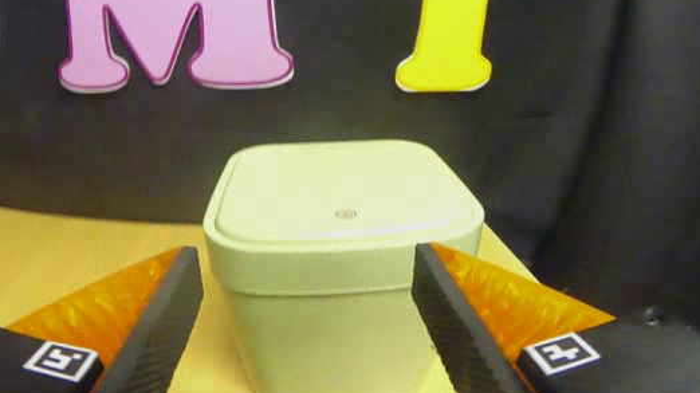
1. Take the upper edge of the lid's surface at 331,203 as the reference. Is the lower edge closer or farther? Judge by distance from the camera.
closer
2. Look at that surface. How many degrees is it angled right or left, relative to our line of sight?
0°
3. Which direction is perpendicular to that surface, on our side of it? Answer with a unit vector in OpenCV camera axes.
(0.01, -0.88, -0.48)
